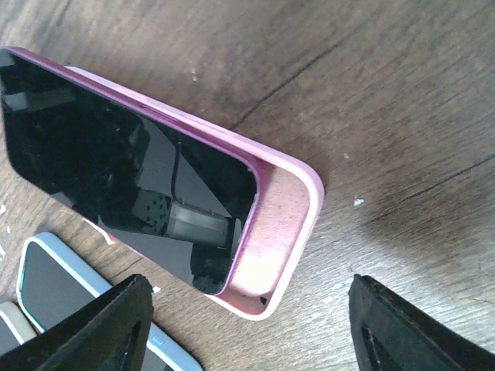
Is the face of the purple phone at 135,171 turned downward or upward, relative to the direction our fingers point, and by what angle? up by 5 deg
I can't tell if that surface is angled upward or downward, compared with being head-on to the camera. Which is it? down
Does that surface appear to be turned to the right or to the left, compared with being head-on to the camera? left
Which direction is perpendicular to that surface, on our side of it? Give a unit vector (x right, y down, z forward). x=-0.39, y=0.32, z=-0.86
